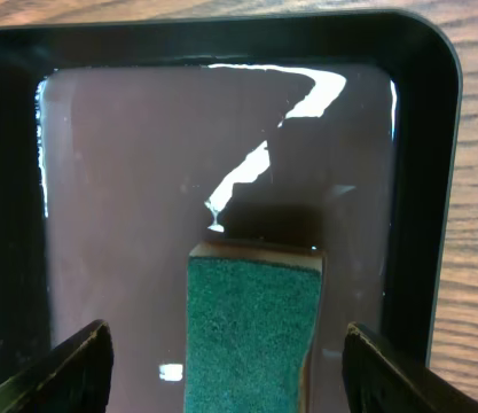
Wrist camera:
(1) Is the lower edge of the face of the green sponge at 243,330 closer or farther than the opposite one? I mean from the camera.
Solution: Farther.
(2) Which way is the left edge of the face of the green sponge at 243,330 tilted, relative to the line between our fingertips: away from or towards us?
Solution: Away.
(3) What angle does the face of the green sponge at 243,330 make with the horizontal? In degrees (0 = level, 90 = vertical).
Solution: 1°.
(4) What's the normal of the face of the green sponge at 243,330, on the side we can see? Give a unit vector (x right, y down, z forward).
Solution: (-0.13, 0.15, -0.98)
